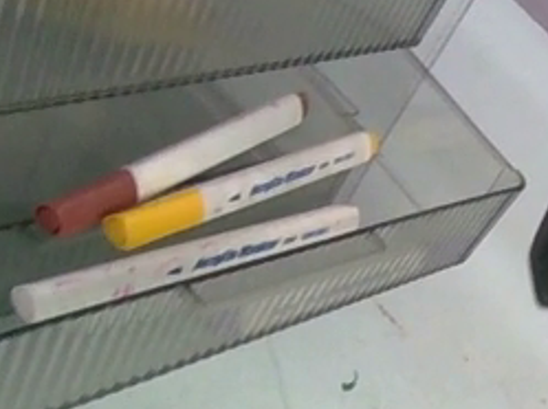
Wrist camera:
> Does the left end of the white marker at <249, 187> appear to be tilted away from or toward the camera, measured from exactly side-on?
Toward.
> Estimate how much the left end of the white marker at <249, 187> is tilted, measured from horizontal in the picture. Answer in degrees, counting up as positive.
-20
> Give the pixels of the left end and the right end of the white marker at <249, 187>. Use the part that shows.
<107, 238> and <378, 141>
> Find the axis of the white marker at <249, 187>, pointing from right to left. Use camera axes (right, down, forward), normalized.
[-0.70, 0.31, -0.64]
